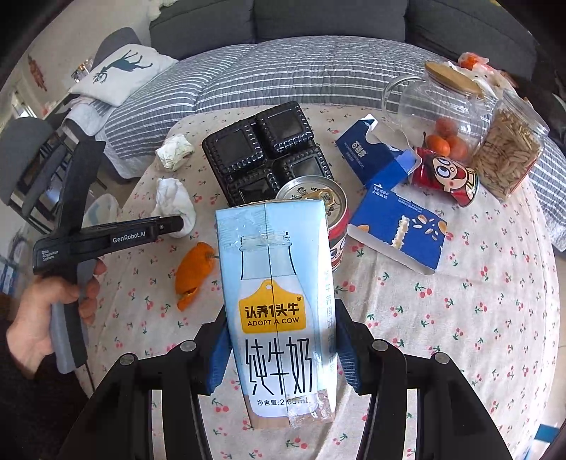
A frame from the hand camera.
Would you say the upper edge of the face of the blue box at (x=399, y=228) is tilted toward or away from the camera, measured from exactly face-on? Away
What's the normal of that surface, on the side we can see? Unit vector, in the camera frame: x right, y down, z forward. (-0.15, -0.48, -0.86)
